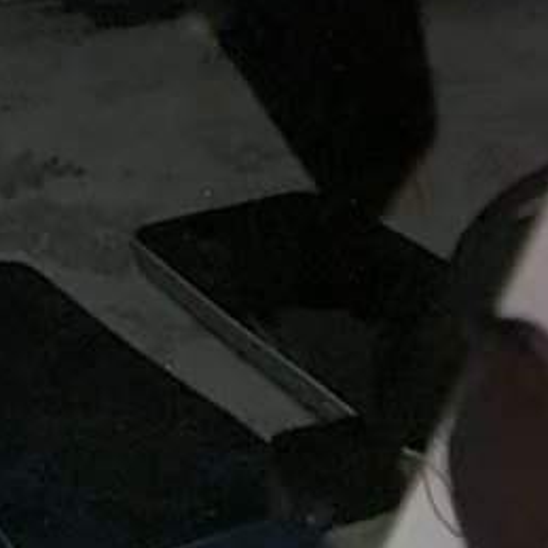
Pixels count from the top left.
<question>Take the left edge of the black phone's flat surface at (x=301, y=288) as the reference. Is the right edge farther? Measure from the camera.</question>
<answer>Yes</answer>
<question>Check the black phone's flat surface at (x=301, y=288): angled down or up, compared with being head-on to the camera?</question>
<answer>Down</answer>
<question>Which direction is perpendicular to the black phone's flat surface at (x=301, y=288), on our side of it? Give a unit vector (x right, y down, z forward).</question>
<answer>(0.26, 0.84, -0.47)</answer>
